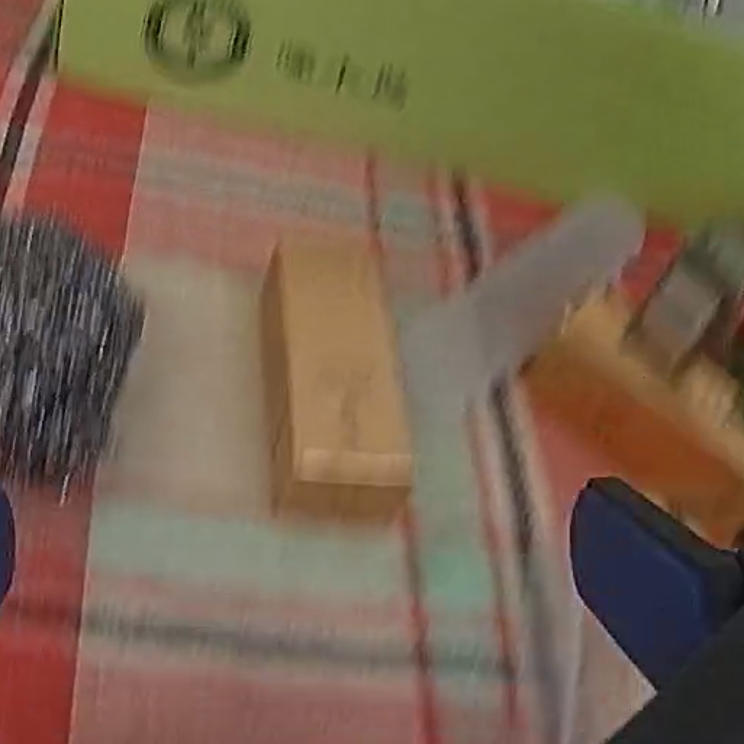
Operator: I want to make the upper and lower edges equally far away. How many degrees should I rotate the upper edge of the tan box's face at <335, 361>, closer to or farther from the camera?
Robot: turn it 42 degrees closer to the camera
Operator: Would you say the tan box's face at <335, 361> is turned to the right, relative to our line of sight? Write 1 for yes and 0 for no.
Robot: 1
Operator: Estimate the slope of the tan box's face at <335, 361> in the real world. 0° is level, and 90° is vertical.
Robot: 1 degree
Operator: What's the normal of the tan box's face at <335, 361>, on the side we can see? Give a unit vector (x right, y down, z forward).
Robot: [0.28, -0.64, -0.71]
